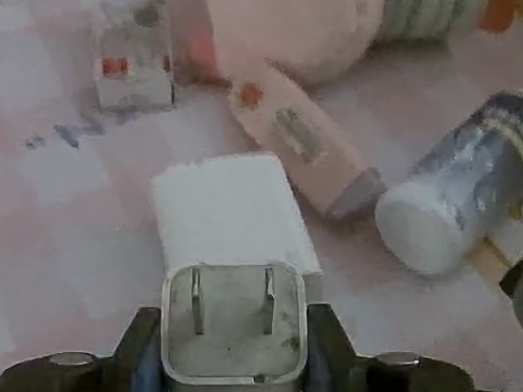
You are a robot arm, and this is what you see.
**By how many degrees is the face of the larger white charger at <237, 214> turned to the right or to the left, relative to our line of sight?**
To the right by 2°.

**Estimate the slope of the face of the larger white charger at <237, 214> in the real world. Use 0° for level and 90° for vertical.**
0°.

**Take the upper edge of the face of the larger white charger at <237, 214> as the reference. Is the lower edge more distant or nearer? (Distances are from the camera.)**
Nearer.

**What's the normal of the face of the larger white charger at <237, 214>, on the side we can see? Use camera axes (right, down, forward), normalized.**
[0.05, -0.66, -0.75]

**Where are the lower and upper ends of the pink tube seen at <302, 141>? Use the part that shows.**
<365, 213> and <238, 70>

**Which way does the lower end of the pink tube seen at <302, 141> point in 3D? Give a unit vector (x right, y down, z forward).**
[0.53, 0.67, -0.52]

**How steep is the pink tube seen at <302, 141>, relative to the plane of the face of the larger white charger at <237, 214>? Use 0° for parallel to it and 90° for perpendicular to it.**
1°.

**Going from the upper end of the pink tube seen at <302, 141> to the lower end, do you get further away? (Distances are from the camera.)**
No.

